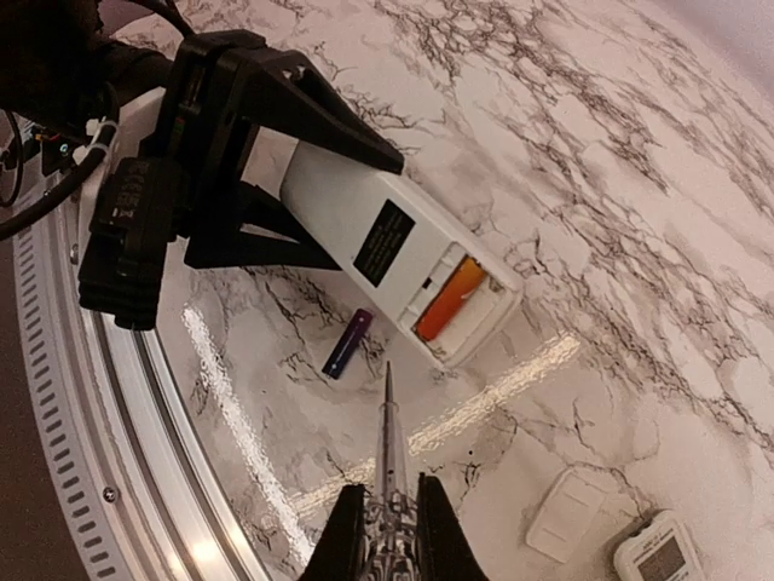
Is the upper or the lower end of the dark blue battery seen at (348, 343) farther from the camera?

the upper end

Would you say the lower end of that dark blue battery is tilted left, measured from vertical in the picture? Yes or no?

yes

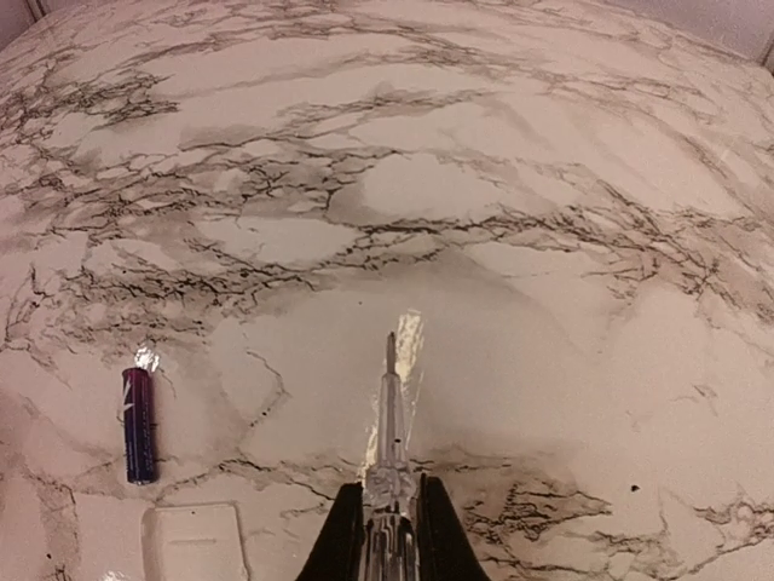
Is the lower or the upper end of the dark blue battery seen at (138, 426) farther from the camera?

the upper end

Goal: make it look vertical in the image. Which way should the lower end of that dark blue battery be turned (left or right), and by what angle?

turn it left by 3 degrees

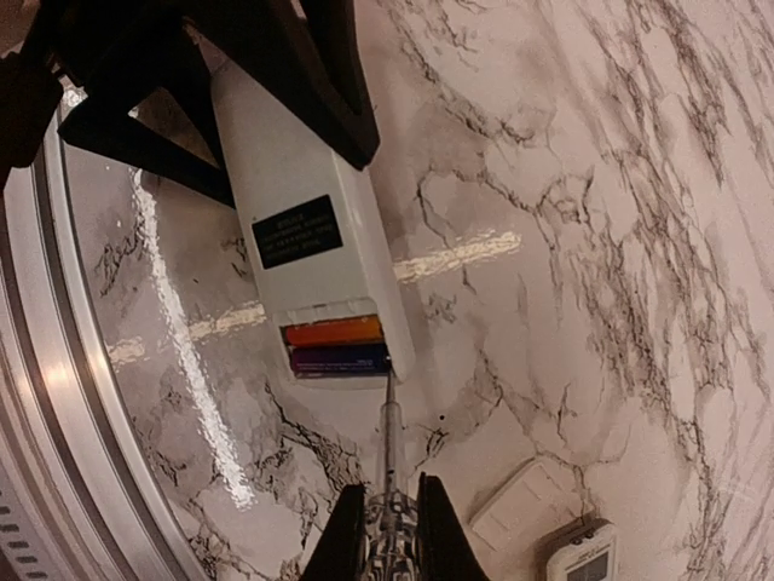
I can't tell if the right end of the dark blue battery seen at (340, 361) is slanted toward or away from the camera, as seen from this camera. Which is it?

toward the camera

